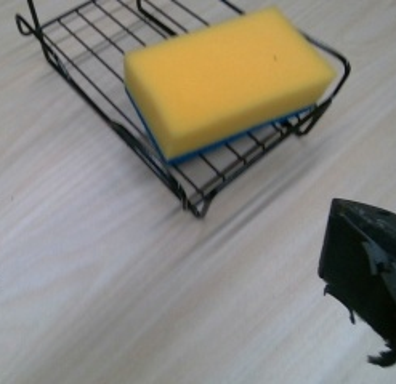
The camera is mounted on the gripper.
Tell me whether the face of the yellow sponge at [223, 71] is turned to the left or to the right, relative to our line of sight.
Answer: Right.
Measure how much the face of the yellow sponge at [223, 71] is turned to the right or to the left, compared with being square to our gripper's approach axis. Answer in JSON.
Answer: {"direction": "left", "degrees": 3}
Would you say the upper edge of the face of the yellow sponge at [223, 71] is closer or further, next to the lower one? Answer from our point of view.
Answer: Further.
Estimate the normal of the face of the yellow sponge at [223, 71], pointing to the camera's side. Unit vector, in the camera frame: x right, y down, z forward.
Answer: [0.14, -0.40, -0.90]
